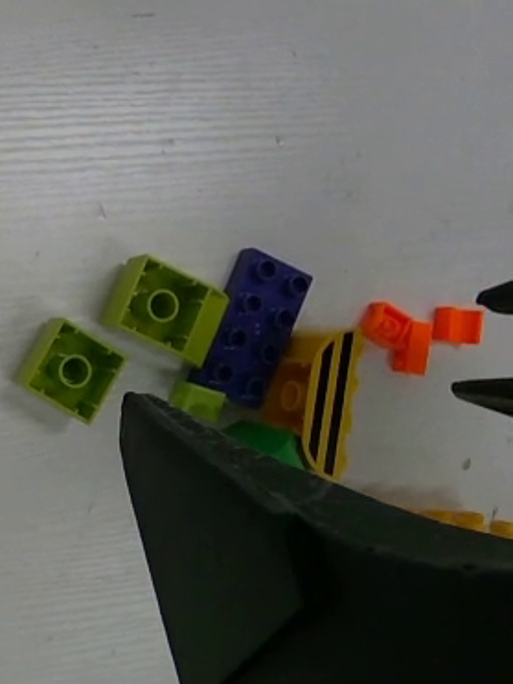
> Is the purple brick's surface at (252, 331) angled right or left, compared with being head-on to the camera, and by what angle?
31 deg right
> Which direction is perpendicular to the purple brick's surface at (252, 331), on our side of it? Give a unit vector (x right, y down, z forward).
x=0.52, y=0.00, z=-0.86
